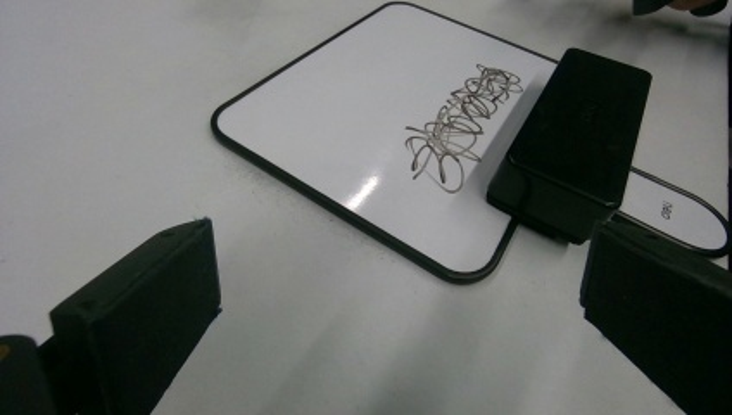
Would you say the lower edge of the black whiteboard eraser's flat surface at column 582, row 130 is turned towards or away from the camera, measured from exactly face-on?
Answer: towards
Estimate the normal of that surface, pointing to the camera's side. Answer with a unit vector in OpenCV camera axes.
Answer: [0.07, -0.62, -0.78]
